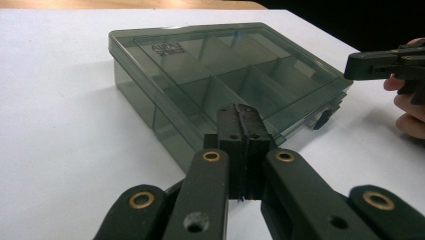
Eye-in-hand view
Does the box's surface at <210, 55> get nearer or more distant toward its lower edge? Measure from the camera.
Nearer

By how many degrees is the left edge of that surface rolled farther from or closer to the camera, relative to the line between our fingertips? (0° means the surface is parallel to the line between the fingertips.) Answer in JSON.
{"direction": "closer", "degrees": 15}

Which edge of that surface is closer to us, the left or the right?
Left

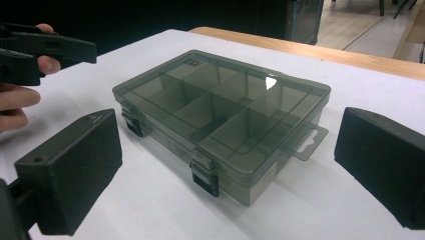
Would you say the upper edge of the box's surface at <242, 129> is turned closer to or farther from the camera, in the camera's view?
Farther

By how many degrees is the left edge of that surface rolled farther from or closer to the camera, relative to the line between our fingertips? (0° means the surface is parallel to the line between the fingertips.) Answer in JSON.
{"direction": "farther", "degrees": 6}

